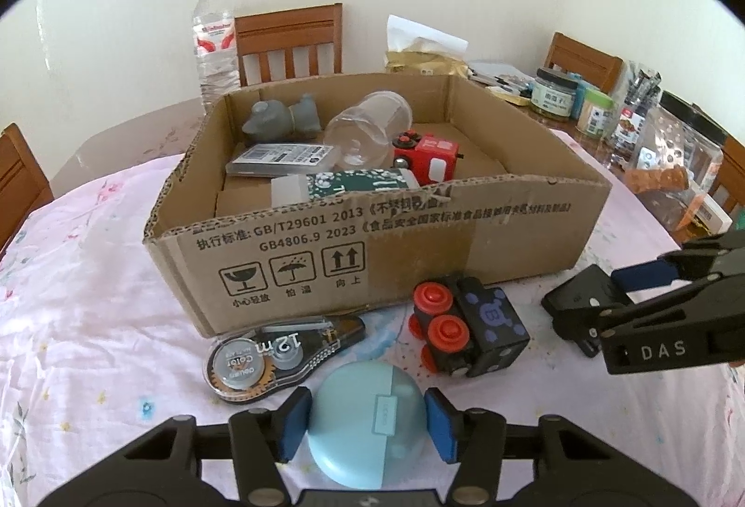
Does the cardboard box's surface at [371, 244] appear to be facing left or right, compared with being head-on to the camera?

right

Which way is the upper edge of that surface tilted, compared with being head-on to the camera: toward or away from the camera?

toward

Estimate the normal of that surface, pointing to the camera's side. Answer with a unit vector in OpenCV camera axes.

[0.24, 0.65, -0.72]

